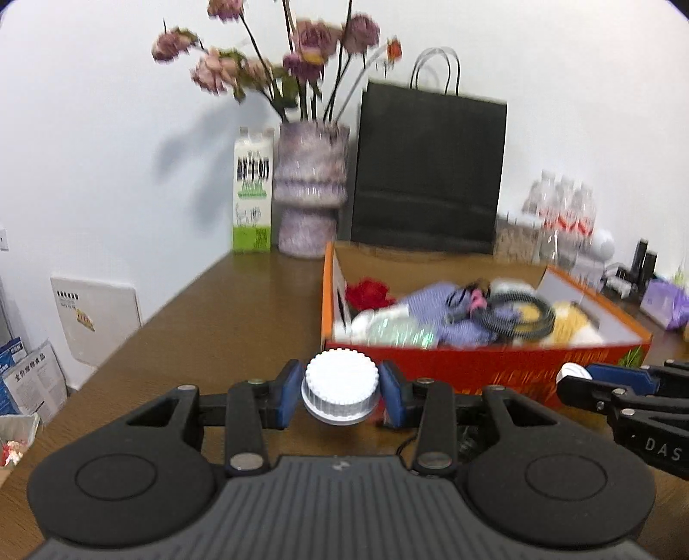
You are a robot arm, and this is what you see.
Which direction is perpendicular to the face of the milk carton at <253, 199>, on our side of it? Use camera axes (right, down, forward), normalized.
[0.20, 0.34, -0.92]
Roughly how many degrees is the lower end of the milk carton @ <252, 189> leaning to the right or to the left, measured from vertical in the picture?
3° left.
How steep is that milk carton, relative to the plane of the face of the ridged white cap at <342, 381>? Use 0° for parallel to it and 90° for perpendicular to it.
73°.
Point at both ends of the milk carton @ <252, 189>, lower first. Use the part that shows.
<250, 251> and <256, 128>
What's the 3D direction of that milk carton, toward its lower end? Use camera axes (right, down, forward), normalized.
[-0.09, 0.94, 0.32]
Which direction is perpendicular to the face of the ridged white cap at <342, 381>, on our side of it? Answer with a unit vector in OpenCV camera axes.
[-0.05, -0.83, -0.55]
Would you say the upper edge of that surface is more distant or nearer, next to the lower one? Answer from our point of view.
More distant.
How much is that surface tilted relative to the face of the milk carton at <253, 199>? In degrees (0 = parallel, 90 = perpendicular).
78°.
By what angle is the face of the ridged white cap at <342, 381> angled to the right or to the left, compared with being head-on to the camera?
4° left.
